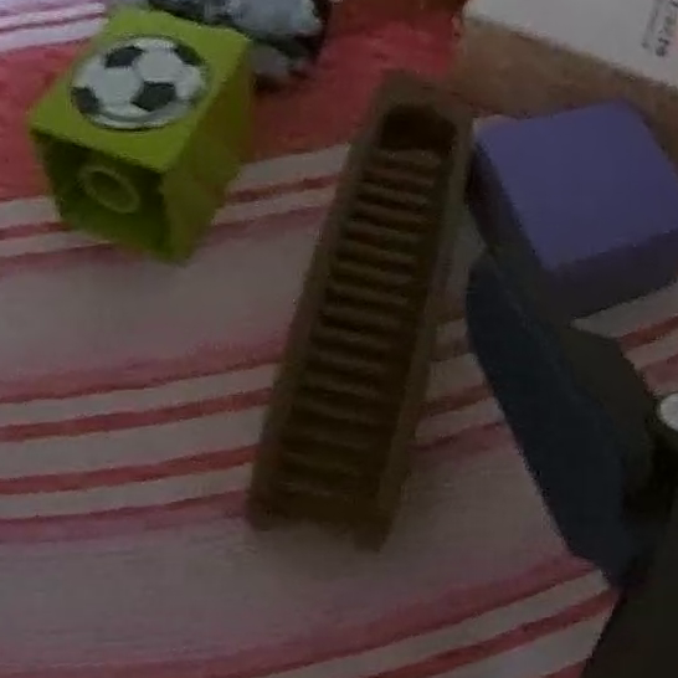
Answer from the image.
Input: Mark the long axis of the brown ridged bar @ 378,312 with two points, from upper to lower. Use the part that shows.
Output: 430,78 and 311,540
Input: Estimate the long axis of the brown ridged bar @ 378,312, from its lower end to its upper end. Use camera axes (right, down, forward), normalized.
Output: x=0.24, y=-0.86, z=0.46
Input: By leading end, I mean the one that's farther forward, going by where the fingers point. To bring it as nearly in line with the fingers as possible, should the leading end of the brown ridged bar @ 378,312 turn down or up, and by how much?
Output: turn it down by 28°
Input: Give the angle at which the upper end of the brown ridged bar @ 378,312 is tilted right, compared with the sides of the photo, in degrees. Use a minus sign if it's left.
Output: 14
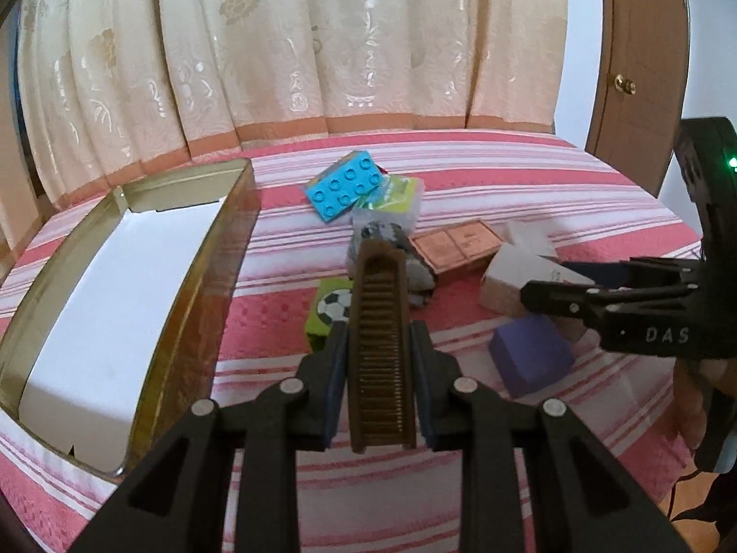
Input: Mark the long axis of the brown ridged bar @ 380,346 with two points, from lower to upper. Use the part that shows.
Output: 384,452 and 376,239
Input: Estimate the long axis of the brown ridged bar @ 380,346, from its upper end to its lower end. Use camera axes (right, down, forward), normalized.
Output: x=0.01, y=0.79, z=-0.61
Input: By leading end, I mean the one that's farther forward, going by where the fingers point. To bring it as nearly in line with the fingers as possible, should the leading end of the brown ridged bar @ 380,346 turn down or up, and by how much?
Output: turn it down by 33°
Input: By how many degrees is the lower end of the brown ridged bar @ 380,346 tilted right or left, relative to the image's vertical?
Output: right by 2°
